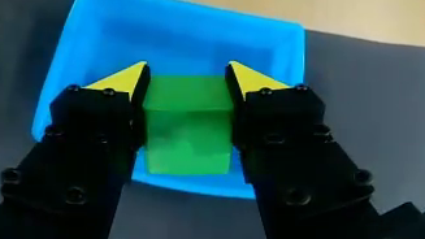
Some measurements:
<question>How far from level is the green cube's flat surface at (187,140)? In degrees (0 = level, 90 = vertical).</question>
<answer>16°.</answer>
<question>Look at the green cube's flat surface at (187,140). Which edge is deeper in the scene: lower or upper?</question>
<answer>Lower.</answer>
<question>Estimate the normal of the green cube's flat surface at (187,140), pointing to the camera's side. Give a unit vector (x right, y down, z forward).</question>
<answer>[0.17, 0.26, -0.95]</answer>
